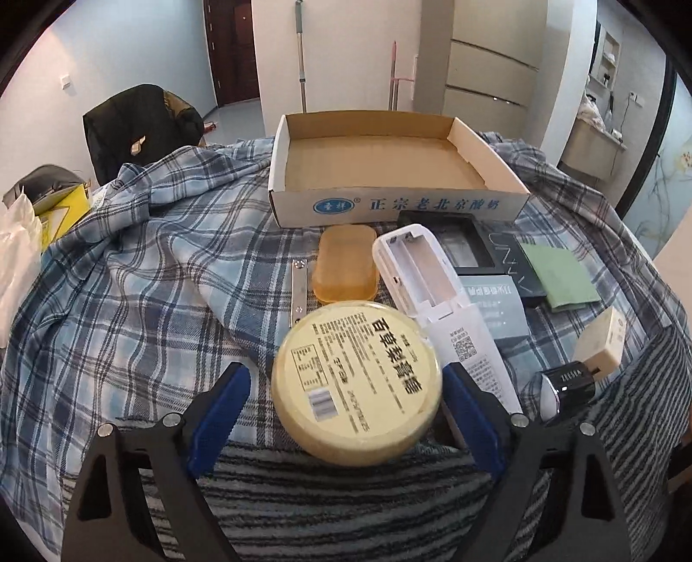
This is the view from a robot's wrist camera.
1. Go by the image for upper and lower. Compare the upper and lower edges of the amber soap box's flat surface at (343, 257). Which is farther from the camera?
Upper.
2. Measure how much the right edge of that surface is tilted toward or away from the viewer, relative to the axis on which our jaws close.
0°.
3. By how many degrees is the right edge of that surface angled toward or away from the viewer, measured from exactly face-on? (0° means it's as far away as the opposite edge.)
1° away.
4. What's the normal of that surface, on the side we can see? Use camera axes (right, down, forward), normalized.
(0.02, -0.59, -0.81)
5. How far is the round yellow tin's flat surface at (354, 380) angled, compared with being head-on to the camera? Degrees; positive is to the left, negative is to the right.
-1
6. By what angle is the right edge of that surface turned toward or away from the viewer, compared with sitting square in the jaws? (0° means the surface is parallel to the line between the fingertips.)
1° toward.
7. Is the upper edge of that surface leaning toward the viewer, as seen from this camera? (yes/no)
No.
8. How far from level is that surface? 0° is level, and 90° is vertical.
4°.
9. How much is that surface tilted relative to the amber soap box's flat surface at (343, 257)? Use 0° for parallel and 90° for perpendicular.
4°.
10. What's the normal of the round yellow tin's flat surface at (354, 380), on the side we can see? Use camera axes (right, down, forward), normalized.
(0.00, -0.65, -0.76)
